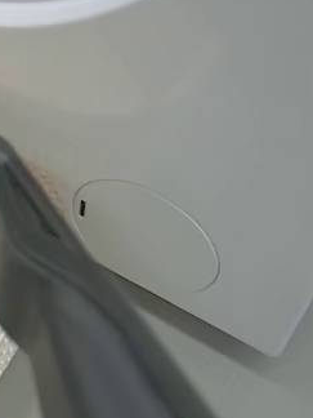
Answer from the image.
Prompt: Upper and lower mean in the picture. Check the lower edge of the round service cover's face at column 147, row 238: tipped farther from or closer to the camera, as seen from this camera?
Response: Farther.

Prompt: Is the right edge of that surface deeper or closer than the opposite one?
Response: Closer.

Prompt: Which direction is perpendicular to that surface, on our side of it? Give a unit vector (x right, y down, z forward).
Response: (-0.43, 0.66, -0.62)

